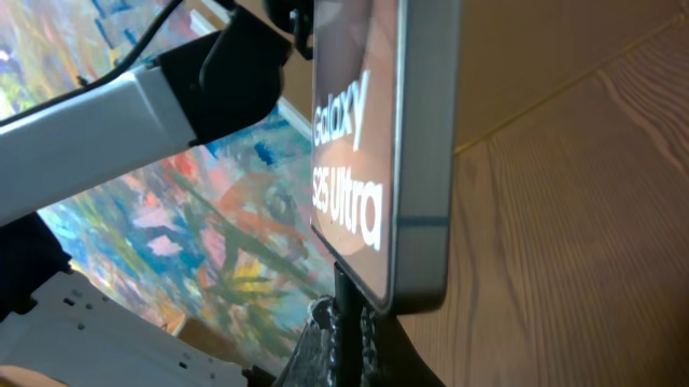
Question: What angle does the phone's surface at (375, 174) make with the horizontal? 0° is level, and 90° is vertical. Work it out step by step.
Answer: Normal (right, down, forward): x=-0.97, y=-0.02, z=-0.23
Up: x=-0.70, y=-0.65, z=-0.30
Result: 41°

